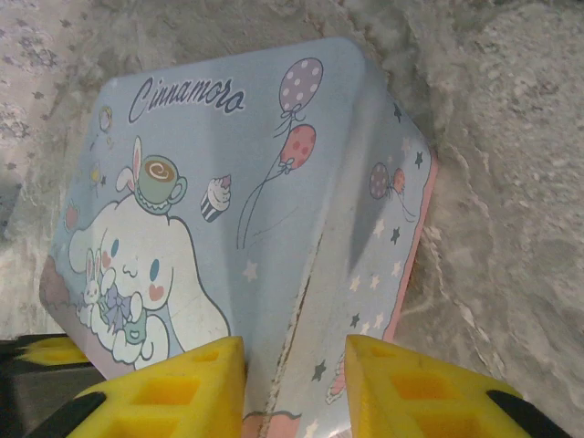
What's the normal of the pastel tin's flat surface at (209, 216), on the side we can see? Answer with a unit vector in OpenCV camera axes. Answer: (-0.61, -0.22, -0.76)
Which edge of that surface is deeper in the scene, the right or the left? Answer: the left edge
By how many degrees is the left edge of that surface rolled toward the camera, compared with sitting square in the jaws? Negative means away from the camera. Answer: -37
